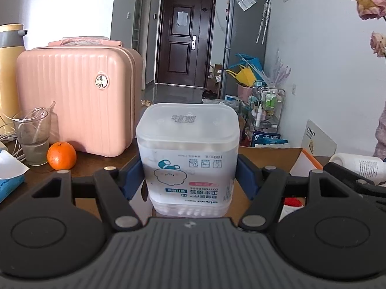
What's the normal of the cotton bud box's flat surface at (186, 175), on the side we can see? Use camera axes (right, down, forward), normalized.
[-0.11, 0.55, -0.83]

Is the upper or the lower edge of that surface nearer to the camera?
upper

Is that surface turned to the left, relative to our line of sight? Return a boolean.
true

